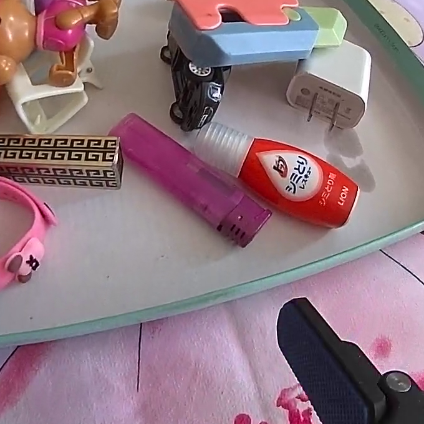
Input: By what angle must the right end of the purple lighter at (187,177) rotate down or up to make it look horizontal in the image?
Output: turn it up by 38°
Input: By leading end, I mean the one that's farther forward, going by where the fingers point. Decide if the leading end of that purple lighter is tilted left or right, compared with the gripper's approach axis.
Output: left
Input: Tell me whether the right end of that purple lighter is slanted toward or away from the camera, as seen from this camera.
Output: toward the camera
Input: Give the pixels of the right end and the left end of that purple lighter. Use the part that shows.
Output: (257,234) and (115,123)
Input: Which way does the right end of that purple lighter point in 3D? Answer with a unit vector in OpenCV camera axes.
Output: [0.77, 0.62, -0.18]
